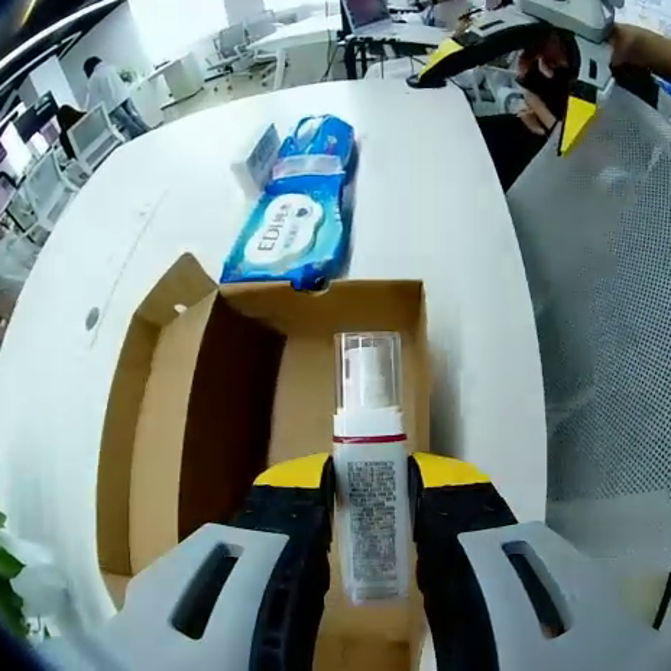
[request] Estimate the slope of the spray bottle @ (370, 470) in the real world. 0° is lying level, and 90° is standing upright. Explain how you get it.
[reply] Ends: upper (368, 332); lower (373, 603)
Axis, lower to upper (right, down, forward): [0.02, -0.96, 0.26]
Up: [-0.18, -0.40, -0.90]
Result: 9 deg
